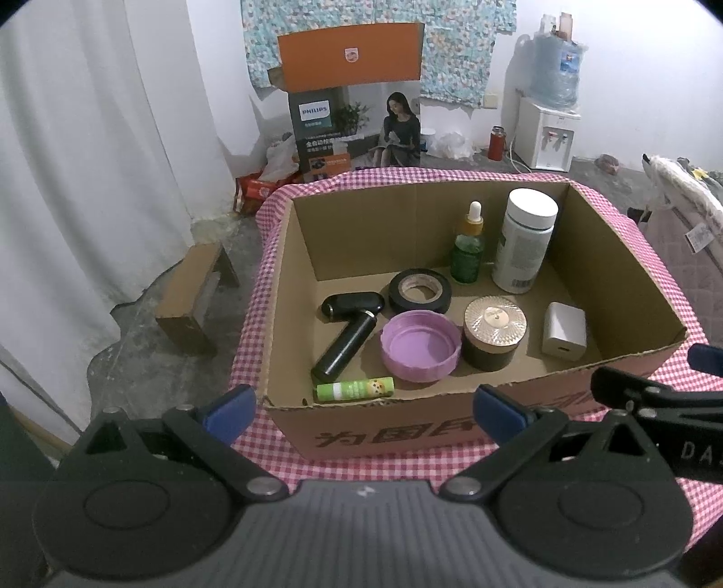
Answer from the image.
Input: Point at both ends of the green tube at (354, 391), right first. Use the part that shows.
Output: (394, 386) and (314, 395)
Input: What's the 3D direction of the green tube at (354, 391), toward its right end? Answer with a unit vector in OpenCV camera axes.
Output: (0.99, -0.12, 0.00)
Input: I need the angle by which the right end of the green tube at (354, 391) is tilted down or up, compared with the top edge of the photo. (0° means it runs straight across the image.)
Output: 6 degrees up
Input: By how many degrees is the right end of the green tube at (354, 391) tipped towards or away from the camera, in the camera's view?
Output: 3 degrees towards the camera
